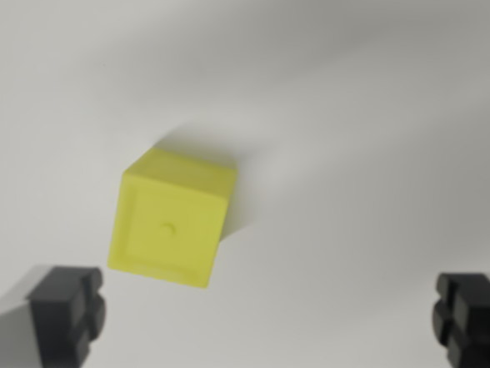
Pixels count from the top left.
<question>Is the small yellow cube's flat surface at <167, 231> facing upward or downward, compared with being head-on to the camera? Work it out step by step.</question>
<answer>Normal (right, down, forward): (-0.05, 0.31, -0.95)
Result: down</answer>
